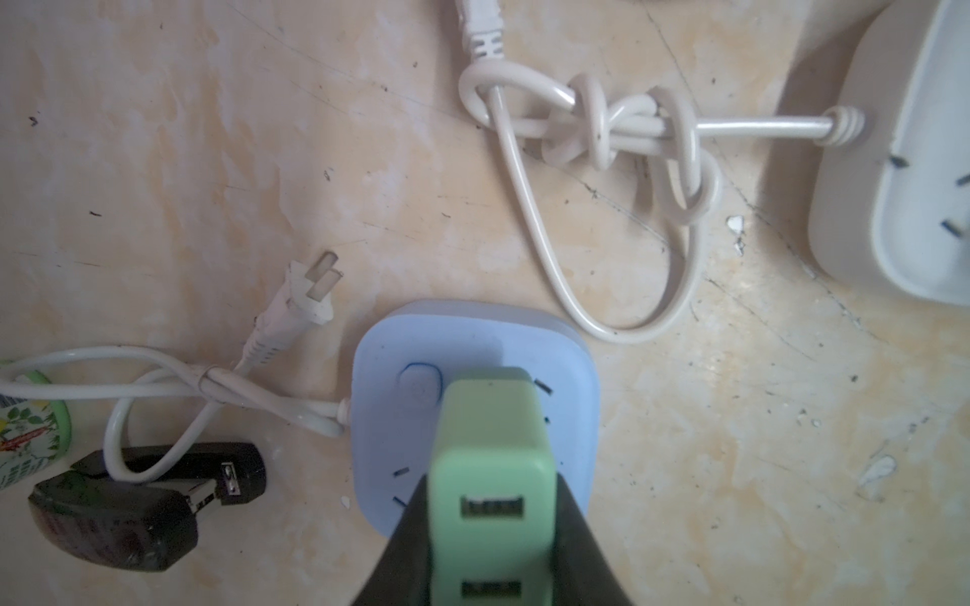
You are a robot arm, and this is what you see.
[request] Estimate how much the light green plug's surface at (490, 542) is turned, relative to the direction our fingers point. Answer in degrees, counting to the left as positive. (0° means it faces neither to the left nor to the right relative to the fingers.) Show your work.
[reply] Normal (right, down, forward): [-0.04, 0.18, -0.98]
Fingers: [0.01, -0.46, 0.89]
Result: 2
